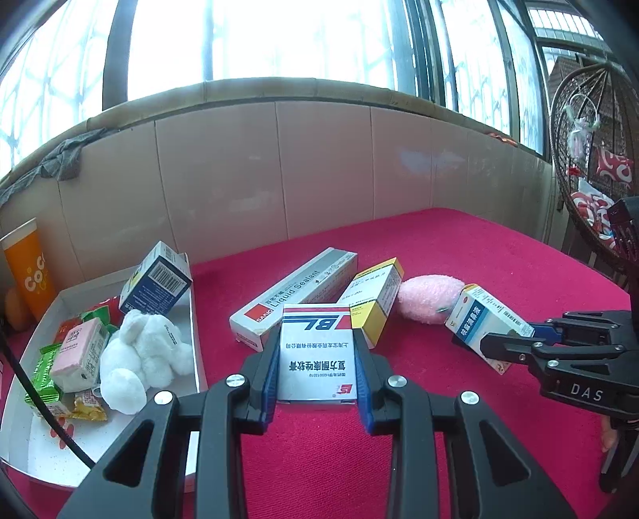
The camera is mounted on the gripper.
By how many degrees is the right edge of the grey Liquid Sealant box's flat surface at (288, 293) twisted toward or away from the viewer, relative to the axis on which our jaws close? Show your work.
Normal (right, down, forward): x=-0.05, y=-0.89, z=-0.46
Line between the fingertips: x=1.00, y=0.01, z=0.03
Result: 4° toward the viewer

